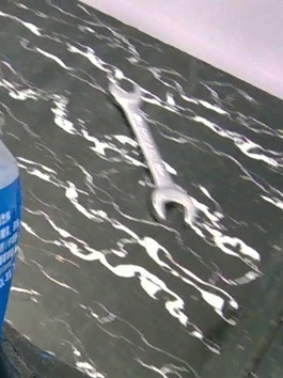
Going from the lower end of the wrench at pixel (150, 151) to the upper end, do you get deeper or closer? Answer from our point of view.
Deeper.
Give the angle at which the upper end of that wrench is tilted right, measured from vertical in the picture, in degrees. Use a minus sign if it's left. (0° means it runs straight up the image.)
-22
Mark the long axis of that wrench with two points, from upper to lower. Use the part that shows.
(118, 74) and (181, 228)
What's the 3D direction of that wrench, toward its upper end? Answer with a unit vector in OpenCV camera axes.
x=-0.29, y=-0.78, z=0.56
